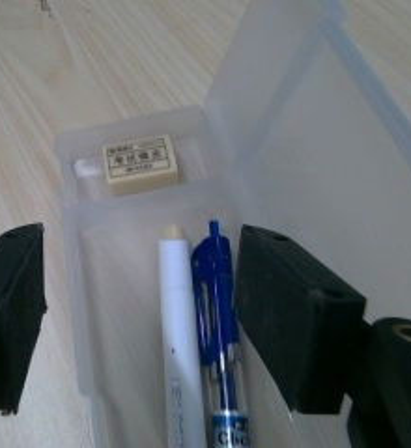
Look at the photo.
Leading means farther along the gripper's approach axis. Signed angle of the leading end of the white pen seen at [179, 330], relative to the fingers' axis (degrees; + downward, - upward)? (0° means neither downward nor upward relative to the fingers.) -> -45
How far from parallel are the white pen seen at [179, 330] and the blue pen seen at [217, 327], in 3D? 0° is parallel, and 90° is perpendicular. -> 2°
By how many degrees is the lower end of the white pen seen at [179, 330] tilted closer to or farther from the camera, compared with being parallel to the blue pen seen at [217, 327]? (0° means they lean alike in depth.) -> 1° farther
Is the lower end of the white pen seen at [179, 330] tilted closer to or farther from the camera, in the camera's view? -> Closer
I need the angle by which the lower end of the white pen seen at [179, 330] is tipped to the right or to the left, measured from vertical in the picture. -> 4° right
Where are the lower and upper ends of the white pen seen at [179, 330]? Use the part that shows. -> [188, 447] and [172, 226]
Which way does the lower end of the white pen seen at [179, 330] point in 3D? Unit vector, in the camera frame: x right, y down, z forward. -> [0.10, 0.89, -0.45]
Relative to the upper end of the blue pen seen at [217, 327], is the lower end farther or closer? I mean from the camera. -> Closer
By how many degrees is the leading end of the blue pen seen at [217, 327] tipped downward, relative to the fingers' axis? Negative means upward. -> -43
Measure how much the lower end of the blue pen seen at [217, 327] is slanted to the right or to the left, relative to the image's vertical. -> 5° right
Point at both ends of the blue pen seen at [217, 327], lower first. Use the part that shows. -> [228, 447] and [208, 221]
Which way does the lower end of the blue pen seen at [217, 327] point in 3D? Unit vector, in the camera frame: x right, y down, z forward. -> [0.07, 0.88, -0.47]
